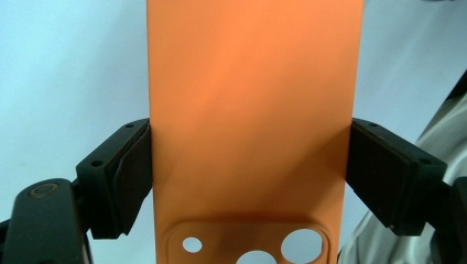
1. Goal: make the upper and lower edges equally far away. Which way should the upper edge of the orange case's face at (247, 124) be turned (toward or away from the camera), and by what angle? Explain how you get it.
Normal (right, down, forward): [0.03, 0.16, -0.99]
Result: turn it 8° away from the camera
